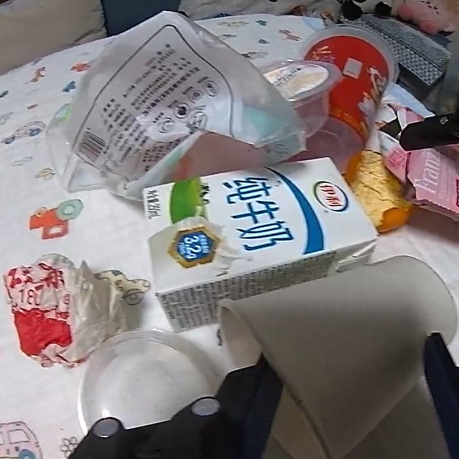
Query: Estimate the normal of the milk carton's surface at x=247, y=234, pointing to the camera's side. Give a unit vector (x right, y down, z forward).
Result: x=-0.02, y=-0.65, z=-0.76
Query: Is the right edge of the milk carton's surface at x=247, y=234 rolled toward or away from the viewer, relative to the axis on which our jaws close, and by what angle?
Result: 14 degrees away.
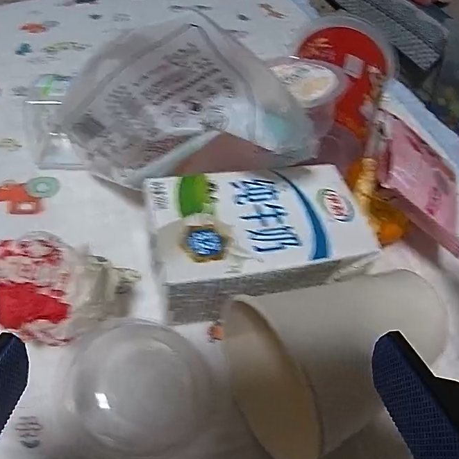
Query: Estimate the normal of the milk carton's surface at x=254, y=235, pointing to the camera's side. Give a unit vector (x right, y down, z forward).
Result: x=0.14, y=-0.63, z=-0.76
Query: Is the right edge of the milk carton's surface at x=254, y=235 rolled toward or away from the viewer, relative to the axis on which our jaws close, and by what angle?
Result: 4 degrees away.
